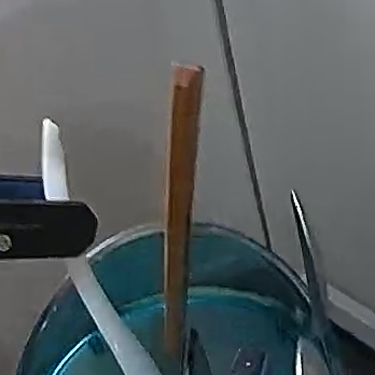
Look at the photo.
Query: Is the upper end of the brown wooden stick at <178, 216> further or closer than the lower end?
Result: Closer.
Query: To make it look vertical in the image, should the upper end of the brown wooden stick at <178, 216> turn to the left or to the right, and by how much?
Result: Turn it 3 degrees left.
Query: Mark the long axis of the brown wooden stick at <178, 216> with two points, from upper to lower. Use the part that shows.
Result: <189, 65> and <173, 368>
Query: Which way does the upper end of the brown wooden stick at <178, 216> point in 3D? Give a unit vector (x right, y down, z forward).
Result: x=0.06, y=-0.95, z=-0.31
